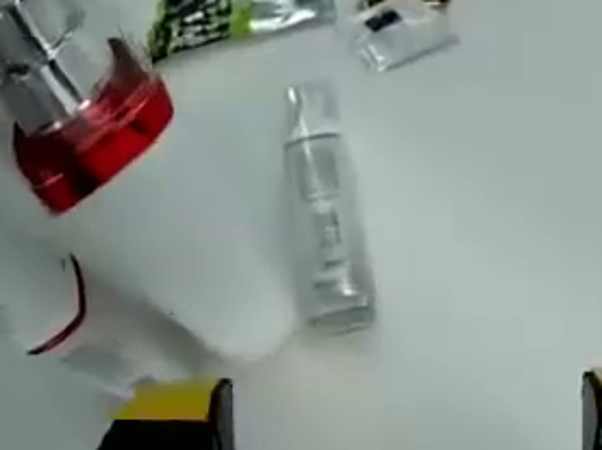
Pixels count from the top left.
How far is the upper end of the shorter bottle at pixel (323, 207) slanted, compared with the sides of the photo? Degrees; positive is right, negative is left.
-7

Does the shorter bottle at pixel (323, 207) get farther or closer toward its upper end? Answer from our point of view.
Farther

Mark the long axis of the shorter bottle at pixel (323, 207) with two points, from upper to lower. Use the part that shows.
(309, 82) and (341, 331)

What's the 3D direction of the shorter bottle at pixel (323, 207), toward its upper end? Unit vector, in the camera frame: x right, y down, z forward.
[-0.07, -0.81, 0.58]

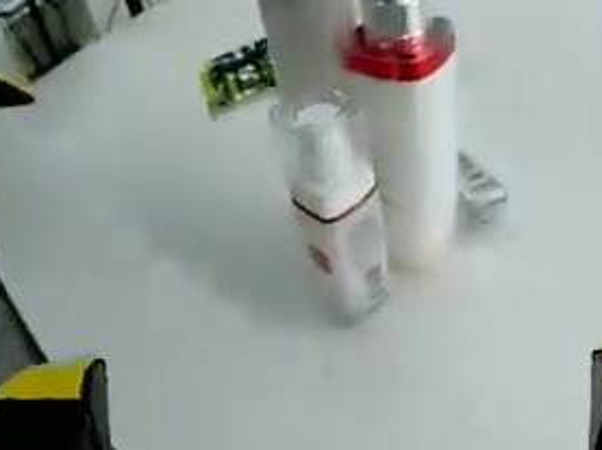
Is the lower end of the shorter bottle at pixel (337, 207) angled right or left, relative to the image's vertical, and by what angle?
13° right

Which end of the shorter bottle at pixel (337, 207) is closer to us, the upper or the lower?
Upper

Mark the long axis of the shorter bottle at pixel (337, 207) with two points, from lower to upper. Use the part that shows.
(363, 319) and (313, 96)

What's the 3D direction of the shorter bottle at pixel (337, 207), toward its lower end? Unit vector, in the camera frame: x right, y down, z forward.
[0.21, 0.72, 0.66]

